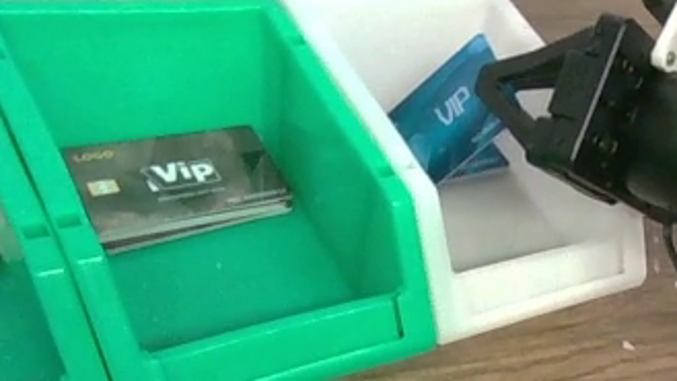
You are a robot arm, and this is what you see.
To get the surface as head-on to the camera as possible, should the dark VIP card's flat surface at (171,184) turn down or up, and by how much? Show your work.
Normal (right, down, forward): x=0.14, y=-0.65, z=-0.75
Result: Turn it 41° down.
